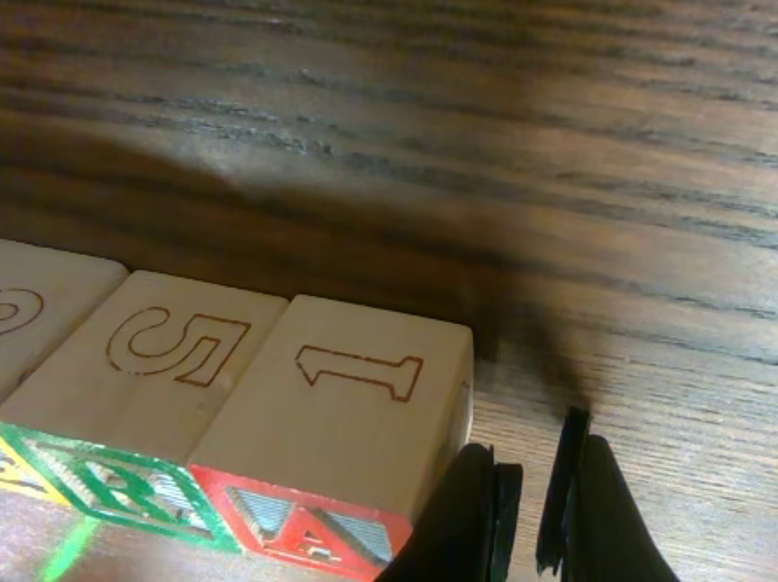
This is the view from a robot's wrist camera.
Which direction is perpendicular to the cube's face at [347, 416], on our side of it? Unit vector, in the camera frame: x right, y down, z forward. [-0.08, -0.64, -0.76]
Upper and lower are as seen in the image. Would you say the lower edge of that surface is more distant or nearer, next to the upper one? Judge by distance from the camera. nearer
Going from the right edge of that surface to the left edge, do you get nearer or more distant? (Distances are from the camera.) more distant
